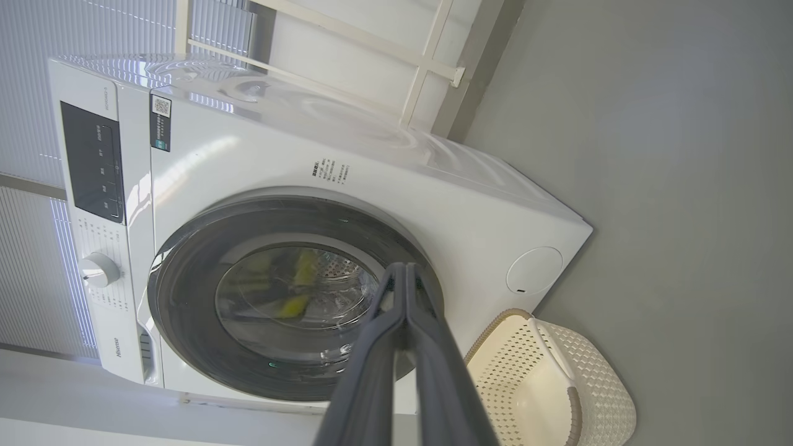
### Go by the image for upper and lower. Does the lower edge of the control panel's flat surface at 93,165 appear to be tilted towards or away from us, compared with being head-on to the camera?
away

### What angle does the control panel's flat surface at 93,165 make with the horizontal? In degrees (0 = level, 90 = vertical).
85 deg

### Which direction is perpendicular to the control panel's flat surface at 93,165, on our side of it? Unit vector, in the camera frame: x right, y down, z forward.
x=0.01, y=0.45, z=-0.89

